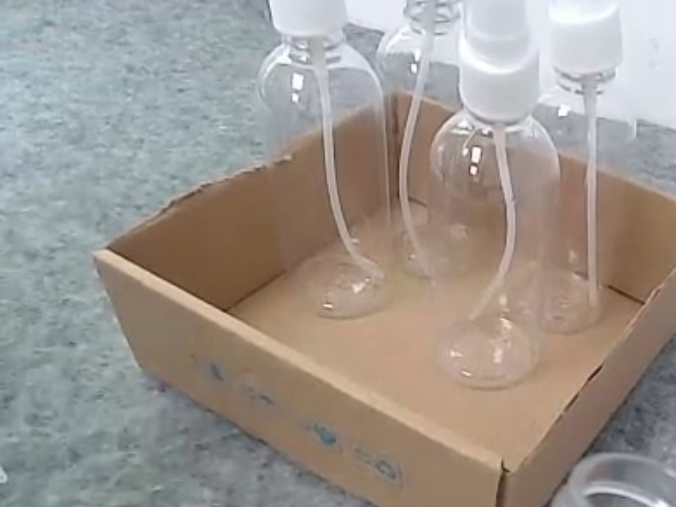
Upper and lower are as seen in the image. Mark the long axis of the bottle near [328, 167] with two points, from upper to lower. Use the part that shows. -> [313, 0] and [342, 317]
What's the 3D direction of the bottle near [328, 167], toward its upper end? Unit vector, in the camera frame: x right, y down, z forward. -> [-0.04, -0.73, -0.68]
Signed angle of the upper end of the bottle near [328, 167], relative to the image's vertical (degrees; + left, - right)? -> 5
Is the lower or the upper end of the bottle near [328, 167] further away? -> Lower.
